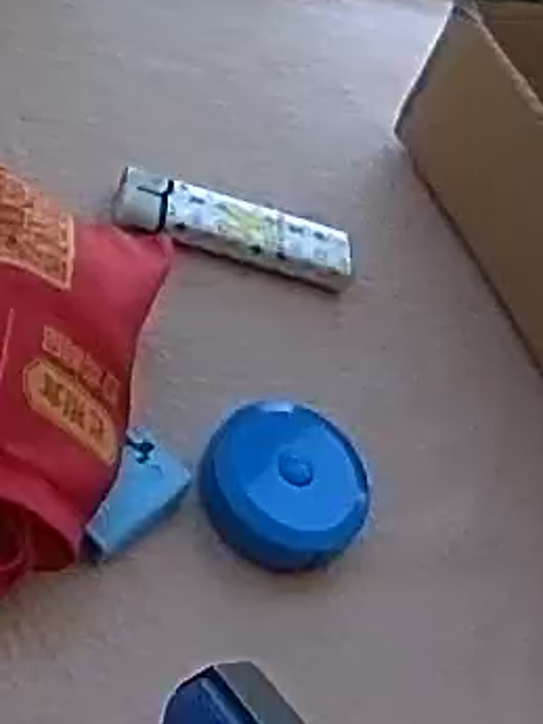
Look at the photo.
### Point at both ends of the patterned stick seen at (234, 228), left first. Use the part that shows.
(114, 190) and (354, 268)

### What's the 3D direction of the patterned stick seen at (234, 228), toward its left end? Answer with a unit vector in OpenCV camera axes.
(-0.92, -0.28, -0.28)

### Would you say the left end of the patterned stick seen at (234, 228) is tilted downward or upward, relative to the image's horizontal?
Up

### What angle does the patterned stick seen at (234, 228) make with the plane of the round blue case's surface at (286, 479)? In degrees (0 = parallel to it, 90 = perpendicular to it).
1 deg

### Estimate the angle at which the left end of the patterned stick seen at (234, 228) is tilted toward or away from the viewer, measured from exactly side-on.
Toward by 13 deg

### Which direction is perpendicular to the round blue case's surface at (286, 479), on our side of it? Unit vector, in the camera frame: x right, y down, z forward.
(0.39, -0.61, -0.69)

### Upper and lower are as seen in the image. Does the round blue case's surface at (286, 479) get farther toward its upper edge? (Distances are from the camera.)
Yep

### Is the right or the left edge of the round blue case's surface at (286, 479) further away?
Right

